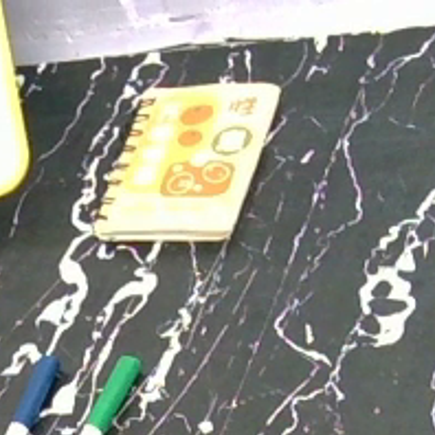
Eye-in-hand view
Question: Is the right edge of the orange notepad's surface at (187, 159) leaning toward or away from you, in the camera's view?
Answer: toward

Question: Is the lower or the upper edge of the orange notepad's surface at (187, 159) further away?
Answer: upper

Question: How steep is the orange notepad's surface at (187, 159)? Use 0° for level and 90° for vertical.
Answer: 3 deg

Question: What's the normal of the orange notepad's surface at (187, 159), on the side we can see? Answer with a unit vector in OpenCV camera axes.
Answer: (-0.22, -0.67, -0.71)

